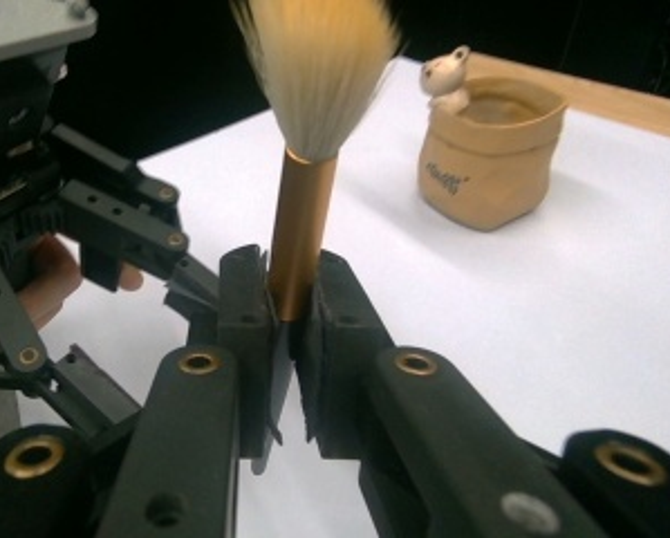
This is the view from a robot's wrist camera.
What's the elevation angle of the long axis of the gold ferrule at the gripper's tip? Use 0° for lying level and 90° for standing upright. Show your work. Ends: upper <311, 153>; lower <285, 320>
Axis, lower to upper (right, down, forward): x=0.17, y=-0.83, z=-0.54
Up: x=-0.06, y=-0.74, z=-0.67
Result: 74 degrees
